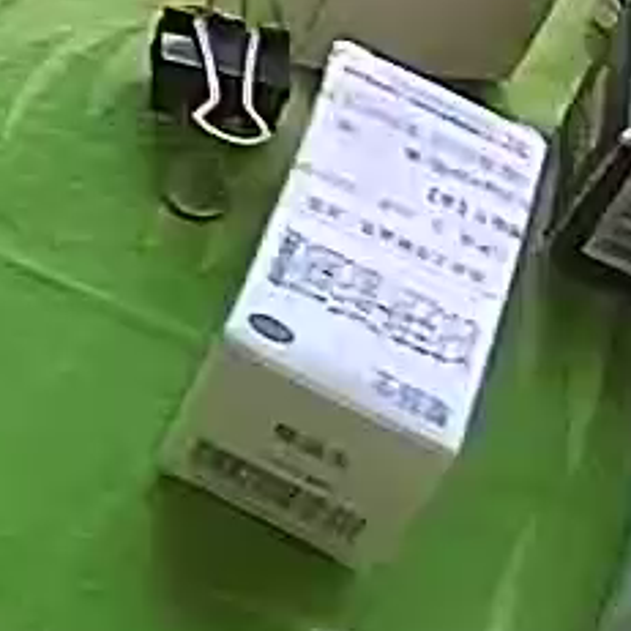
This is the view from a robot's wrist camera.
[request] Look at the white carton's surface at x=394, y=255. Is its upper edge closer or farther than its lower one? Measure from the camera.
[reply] farther
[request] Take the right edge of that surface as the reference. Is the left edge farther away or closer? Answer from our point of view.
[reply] closer
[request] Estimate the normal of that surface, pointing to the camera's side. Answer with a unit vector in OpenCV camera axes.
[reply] x=0.32, y=-0.53, z=-0.78
